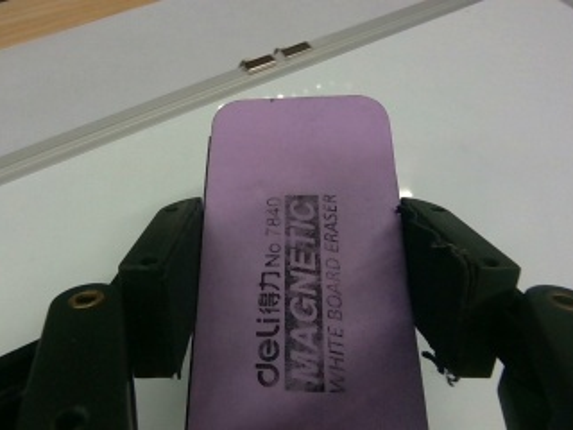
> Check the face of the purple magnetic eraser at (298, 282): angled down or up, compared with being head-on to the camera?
up
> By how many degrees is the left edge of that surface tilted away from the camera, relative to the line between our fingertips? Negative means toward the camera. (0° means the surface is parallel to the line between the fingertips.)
1
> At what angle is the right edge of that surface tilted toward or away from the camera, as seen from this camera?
away by 4°
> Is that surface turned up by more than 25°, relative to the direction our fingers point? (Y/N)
Y
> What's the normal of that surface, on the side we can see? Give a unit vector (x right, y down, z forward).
(0.03, -0.42, -0.91)
